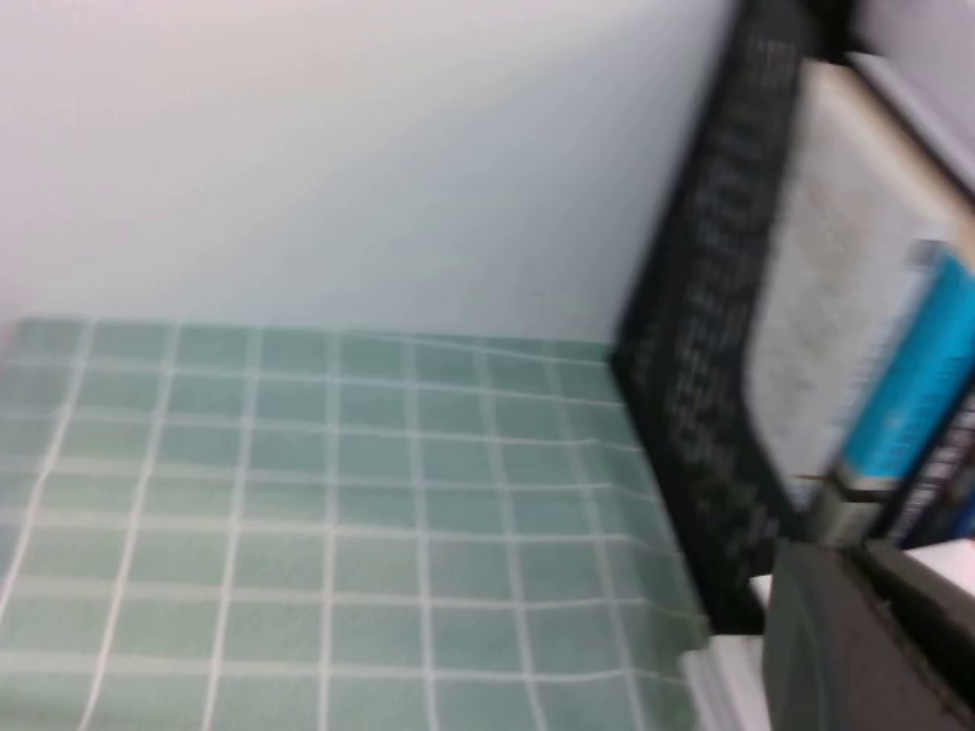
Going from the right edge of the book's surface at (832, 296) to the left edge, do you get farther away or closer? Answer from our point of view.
farther away

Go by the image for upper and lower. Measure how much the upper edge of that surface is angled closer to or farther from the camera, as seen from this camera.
4° farther

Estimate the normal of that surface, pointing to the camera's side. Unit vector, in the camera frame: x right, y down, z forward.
x=-0.98, y=-0.01, z=-0.22

